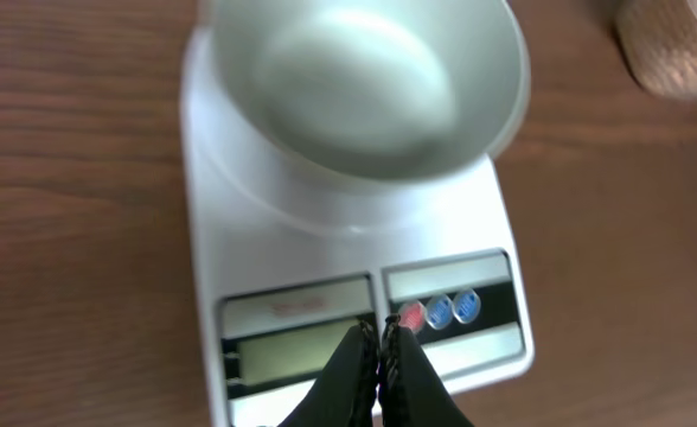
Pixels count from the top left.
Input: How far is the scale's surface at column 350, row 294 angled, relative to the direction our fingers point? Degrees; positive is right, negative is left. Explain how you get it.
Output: Normal (right, down, forward): (0.19, -0.16, -0.97)
Fingers: (0.08, -0.44, 0.89)
Result: 19
